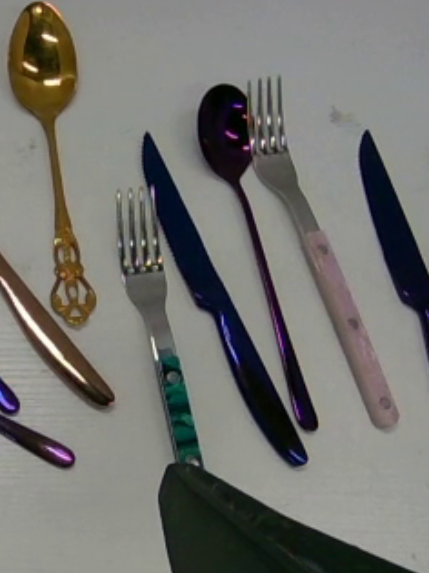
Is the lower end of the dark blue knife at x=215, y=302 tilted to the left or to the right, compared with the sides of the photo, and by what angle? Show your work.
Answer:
Ends: lower x=294, y=467; upper x=136, y=139
Result: 26° right.
